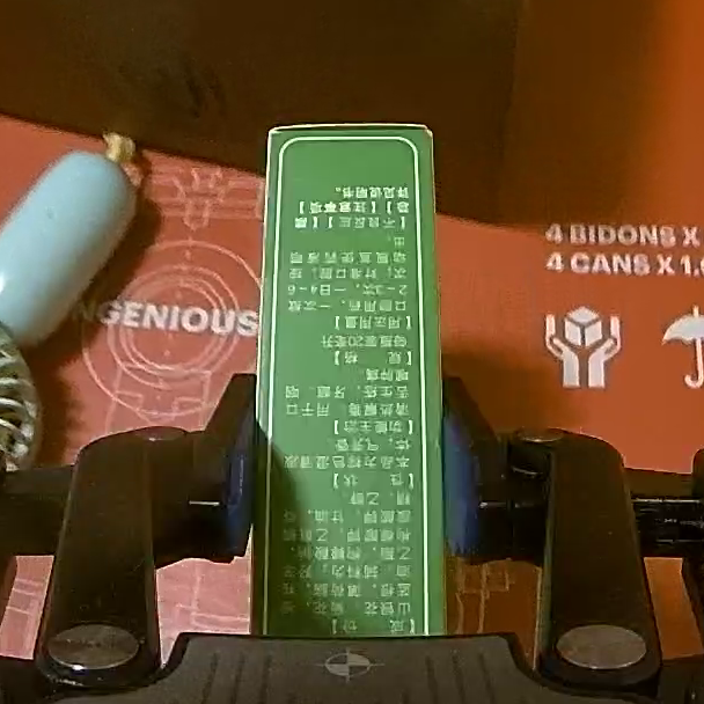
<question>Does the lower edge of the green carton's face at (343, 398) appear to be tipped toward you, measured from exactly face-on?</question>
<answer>yes</answer>
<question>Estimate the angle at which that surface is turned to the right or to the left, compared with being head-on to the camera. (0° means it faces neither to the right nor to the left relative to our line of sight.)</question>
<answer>left by 1°</answer>
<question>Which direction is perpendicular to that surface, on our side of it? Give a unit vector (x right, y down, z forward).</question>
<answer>[-0.01, -0.29, -0.96]</answer>
